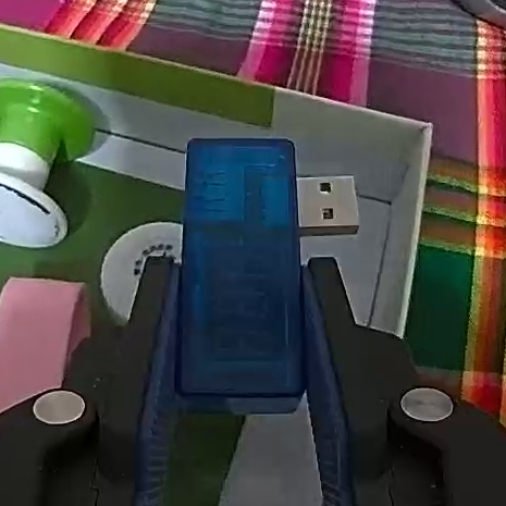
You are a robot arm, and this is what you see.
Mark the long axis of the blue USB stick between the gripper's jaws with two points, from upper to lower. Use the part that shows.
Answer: (238,139) and (237,412)
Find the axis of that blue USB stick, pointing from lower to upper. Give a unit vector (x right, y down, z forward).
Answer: [-0.01, -0.91, 0.42]
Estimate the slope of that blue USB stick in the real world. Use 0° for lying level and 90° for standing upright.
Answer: 2 degrees
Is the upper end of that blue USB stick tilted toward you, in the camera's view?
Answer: no
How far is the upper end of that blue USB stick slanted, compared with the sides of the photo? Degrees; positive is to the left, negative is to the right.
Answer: 0
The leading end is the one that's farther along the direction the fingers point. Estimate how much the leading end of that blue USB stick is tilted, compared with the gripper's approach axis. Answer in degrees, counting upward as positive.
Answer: 38
